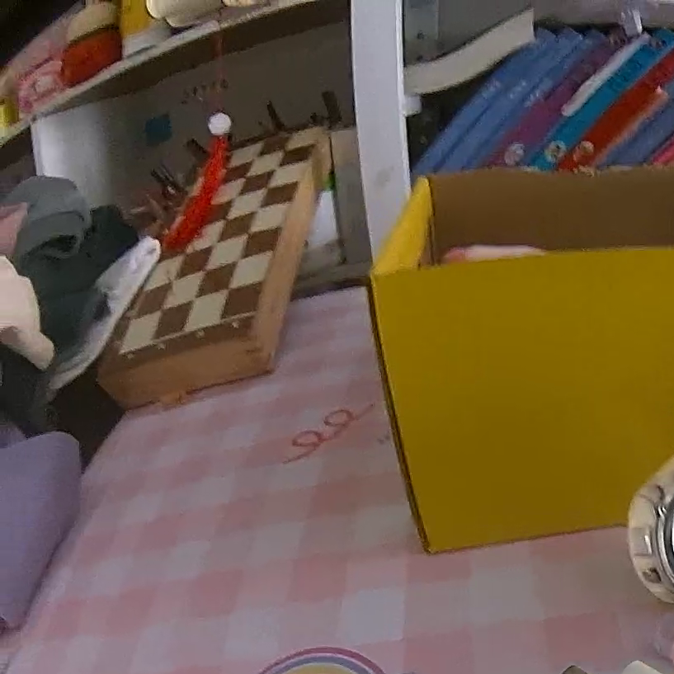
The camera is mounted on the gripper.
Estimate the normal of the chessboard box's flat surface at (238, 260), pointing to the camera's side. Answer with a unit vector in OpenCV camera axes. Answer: (-0.29, -0.64, -0.71)
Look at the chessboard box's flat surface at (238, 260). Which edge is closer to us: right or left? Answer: right
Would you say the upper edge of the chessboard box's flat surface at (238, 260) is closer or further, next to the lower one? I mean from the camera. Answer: further
